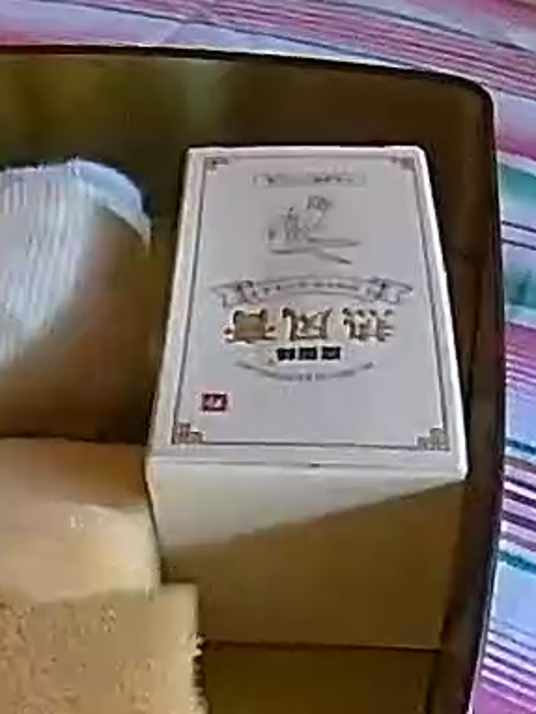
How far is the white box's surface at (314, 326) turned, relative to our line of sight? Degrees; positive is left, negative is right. 3
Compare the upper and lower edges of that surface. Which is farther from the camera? Upper
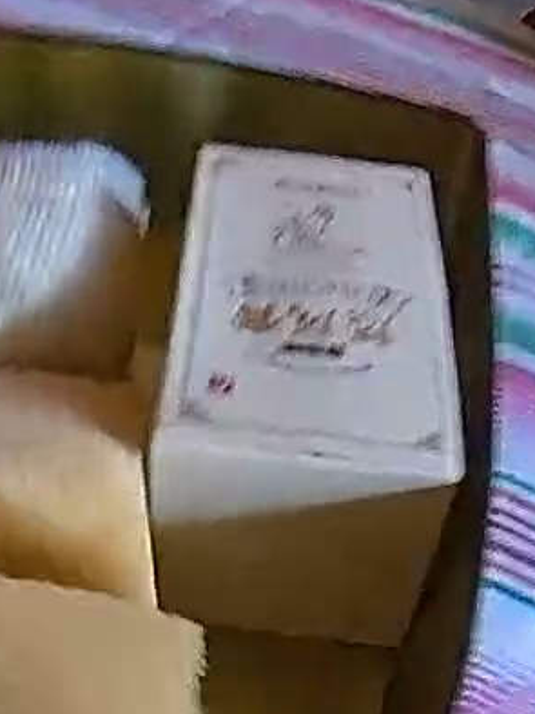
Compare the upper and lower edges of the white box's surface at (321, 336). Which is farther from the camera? Upper
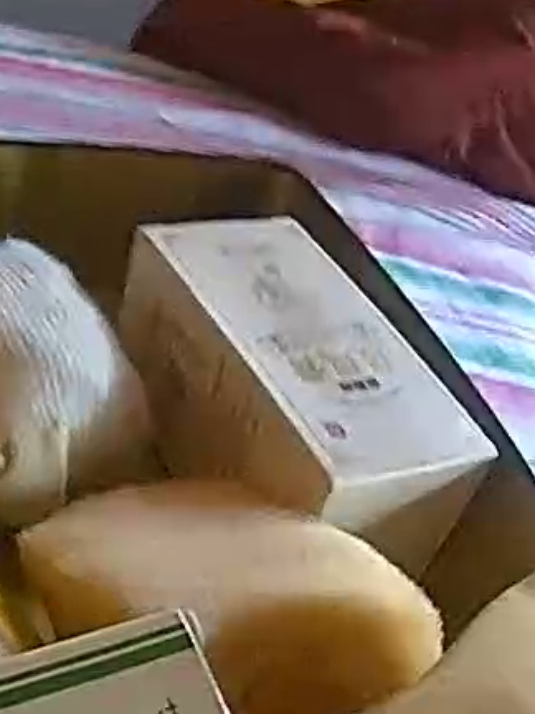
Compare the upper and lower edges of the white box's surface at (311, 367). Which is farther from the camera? Upper
